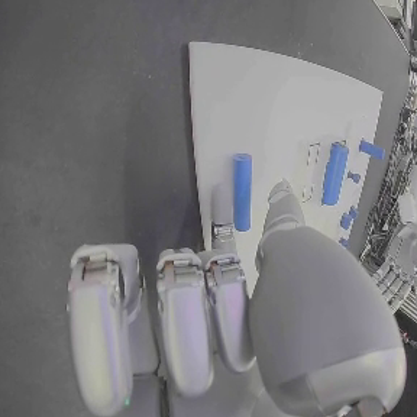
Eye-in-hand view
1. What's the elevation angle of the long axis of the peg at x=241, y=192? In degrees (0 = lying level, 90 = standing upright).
1 deg
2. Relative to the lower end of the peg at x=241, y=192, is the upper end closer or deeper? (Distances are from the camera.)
closer
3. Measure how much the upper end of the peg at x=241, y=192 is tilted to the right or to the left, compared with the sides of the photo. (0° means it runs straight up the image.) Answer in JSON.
{"direction": "right", "degrees": 2}
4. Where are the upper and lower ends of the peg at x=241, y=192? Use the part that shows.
x=242, y=153 and x=240, y=230
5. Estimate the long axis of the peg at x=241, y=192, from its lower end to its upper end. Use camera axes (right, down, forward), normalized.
[-0.06, -0.87, -0.48]
